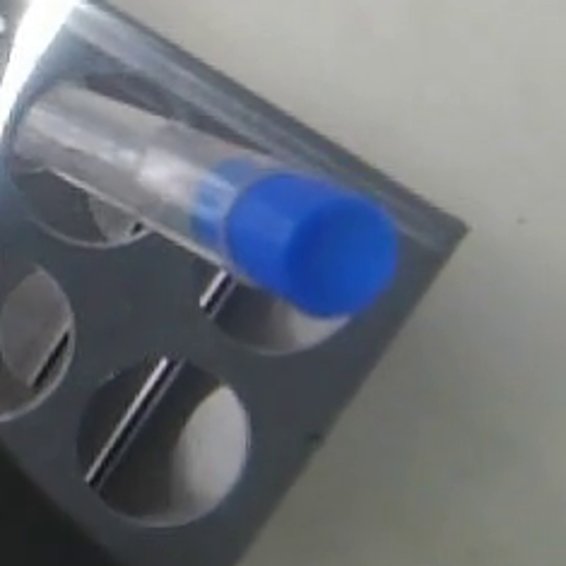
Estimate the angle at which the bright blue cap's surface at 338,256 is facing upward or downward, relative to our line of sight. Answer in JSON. {"direction": "down", "degrees": 17}
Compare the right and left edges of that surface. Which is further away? Right
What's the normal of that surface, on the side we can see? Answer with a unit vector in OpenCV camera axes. (0.54, 0.26, -0.80)
